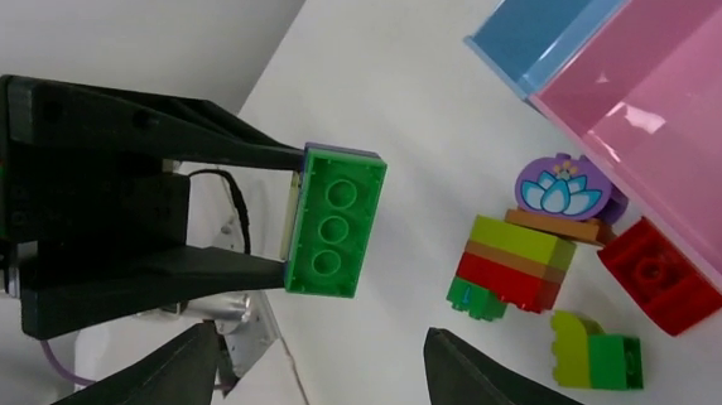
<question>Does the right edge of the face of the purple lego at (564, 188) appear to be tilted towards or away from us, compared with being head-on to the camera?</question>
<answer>towards us</answer>
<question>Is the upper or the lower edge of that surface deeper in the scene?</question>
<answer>the upper edge</answer>
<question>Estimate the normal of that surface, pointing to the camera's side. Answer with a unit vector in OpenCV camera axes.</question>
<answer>[-0.69, -0.24, -0.68]</answer>
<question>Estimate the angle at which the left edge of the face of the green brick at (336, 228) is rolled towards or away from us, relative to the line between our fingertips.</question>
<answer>towards us by 4 degrees</answer>
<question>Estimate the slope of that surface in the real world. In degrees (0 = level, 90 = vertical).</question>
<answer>63 degrees</answer>
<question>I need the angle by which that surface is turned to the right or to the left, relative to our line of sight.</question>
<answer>to the right by 6 degrees</answer>
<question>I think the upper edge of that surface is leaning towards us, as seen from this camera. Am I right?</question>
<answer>yes</answer>
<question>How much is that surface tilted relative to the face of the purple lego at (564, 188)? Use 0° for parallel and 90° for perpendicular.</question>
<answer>63 degrees</answer>
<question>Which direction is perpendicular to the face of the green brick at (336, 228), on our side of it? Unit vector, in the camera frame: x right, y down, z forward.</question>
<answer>[0.15, 0.31, -0.94]</answer>
